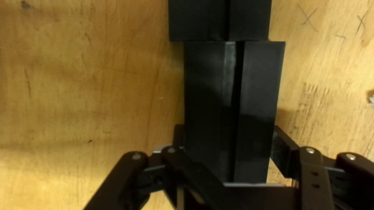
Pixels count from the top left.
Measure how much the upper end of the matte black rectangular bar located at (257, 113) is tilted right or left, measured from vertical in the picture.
6° right

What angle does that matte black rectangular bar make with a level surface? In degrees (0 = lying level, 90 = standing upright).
1°

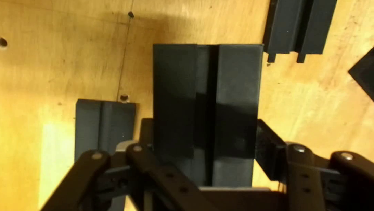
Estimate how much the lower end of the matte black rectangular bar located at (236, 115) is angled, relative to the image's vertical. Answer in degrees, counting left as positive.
4

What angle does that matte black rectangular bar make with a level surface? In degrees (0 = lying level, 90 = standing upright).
10°

